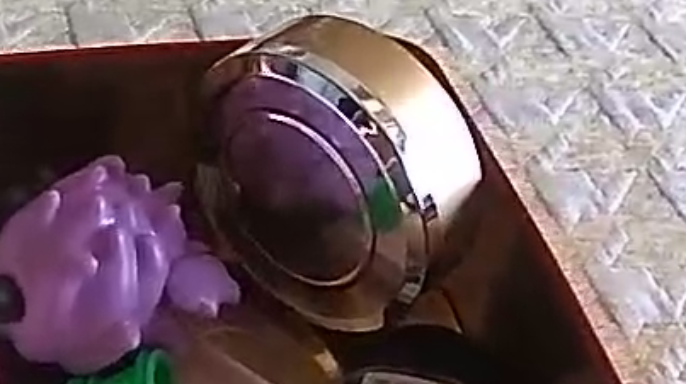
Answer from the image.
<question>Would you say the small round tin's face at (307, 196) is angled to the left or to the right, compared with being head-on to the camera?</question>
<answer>left</answer>
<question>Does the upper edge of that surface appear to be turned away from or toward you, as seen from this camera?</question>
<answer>toward</answer>
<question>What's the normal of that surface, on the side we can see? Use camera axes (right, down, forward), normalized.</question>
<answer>(-0.69, 0.29, -0.66)</answer>
